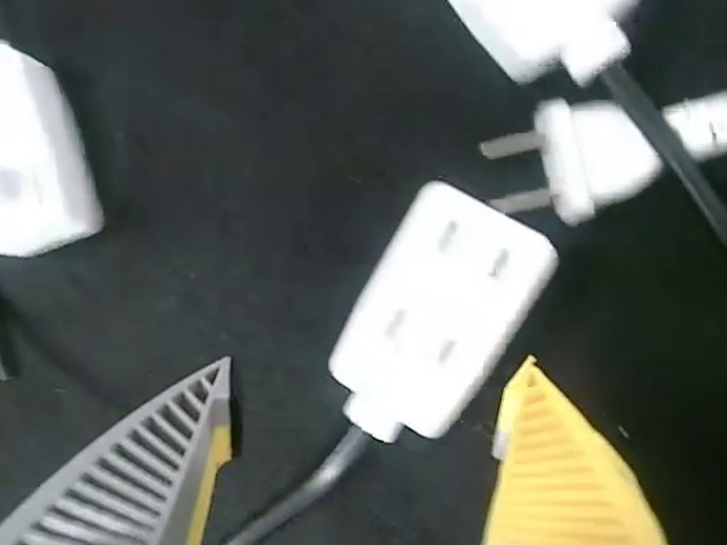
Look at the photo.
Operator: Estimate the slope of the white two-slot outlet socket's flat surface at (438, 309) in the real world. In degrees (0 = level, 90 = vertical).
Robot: 4 degrees
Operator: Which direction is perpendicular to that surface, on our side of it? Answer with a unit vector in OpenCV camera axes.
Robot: (-0.18, 0.00, -0.98)
